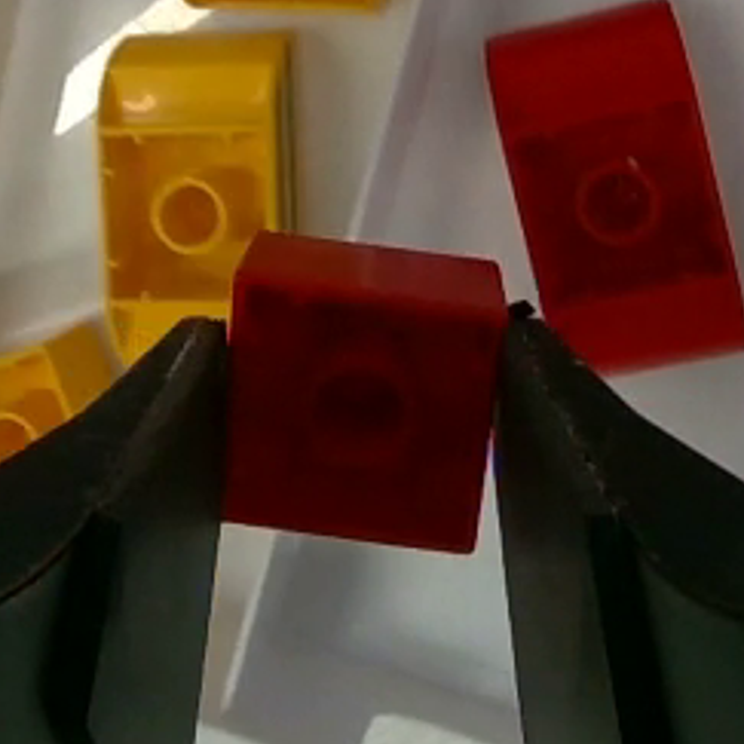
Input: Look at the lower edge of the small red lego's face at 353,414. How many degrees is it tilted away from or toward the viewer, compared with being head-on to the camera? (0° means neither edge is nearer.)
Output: 23° away from the viewer
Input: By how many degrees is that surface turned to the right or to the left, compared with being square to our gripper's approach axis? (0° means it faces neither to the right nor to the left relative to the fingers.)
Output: 2° to the left
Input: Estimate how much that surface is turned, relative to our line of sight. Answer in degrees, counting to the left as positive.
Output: 3
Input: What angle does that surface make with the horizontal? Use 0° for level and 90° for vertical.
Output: 10°
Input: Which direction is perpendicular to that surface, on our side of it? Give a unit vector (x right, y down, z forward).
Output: x=-0.03, y=0.36, z=-0.93
